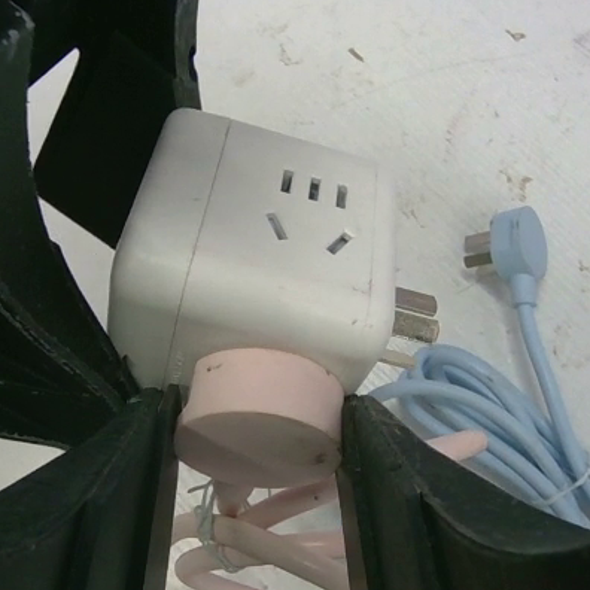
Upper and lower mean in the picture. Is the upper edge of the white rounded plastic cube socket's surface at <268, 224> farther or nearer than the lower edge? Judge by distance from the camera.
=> Farther.
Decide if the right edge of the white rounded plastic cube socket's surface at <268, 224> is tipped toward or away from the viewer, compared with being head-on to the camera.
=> Away from the viewer.
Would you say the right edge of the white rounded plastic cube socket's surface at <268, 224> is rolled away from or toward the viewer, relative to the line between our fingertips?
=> Away from the viewer.
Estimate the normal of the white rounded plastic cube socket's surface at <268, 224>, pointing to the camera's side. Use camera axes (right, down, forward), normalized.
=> (0.23, -0.59, -0.77)
